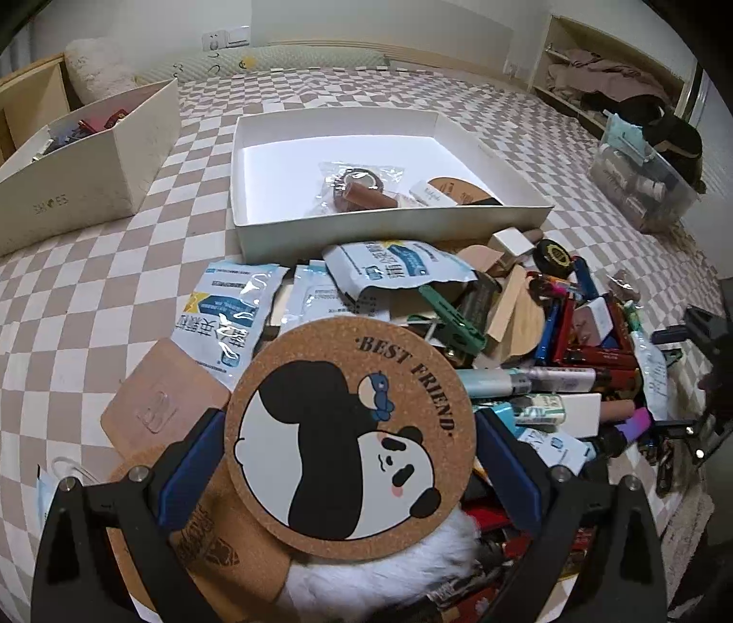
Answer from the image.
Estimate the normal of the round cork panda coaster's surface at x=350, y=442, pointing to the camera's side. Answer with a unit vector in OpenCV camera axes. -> x=0.00, y=-0.26, z=-0.96
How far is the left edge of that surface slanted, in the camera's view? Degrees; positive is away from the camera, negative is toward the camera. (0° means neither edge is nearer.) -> 3
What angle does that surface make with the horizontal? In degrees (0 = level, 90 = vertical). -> 19 deg
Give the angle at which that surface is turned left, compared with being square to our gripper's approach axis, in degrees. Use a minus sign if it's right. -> 5
